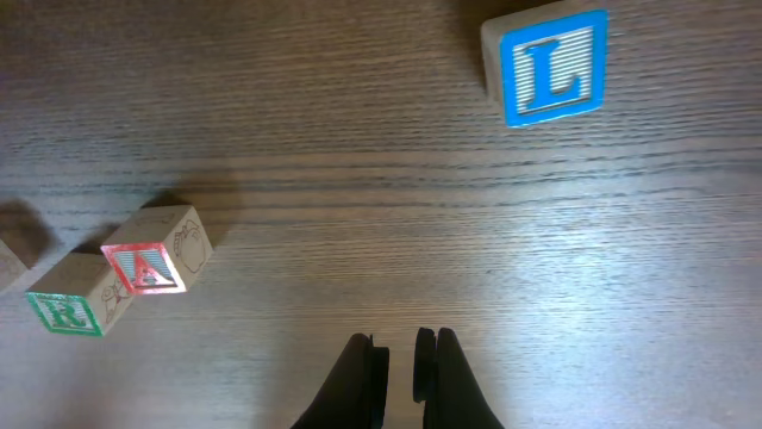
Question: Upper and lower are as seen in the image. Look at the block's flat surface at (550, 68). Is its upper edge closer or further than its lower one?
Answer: Closer

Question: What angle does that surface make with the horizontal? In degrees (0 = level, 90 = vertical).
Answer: 2 degrees

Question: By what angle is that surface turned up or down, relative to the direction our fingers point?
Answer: 10 degrees down

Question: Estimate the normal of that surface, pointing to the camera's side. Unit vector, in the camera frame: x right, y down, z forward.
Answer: x=-0.01, y=0.56, z=-0.83

